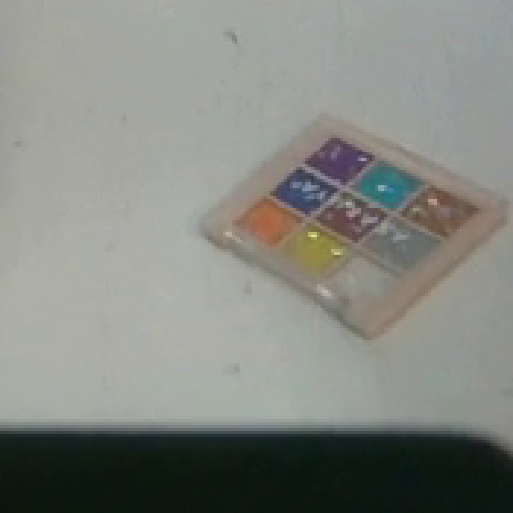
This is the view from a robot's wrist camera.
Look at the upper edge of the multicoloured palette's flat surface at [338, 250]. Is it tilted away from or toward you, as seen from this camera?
Away from me

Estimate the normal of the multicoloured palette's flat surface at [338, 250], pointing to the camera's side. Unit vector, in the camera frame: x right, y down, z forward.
(-0.04, -0.55, -0.83)

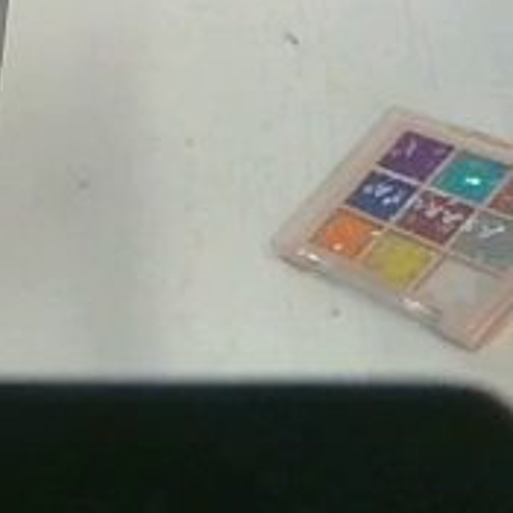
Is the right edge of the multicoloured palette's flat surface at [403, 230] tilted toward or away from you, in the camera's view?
Toward me

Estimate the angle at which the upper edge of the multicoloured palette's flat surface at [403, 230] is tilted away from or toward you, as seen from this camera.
Away from me by 35°

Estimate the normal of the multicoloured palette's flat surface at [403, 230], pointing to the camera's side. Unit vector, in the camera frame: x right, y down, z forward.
(-0.29, -0.54, -0.79)

